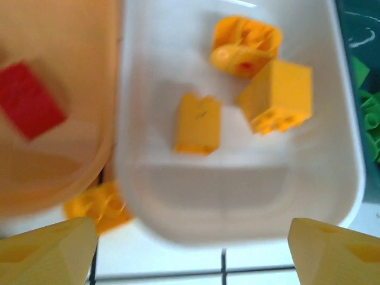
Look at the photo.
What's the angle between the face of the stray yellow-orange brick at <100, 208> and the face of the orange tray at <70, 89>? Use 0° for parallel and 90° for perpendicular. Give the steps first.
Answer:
Normal (right, down, forward): (0.24, -0.22, -0.95)
Other normal: (0.20, -0.23, -0.95)
Result: 2 degrees
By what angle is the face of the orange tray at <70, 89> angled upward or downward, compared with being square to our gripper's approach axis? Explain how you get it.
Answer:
Normal (right, down, forward): (0.20, -0.23, -0.95)
Fingers: (0.00, -0.44, 0.90)
Result: 40 degrees up
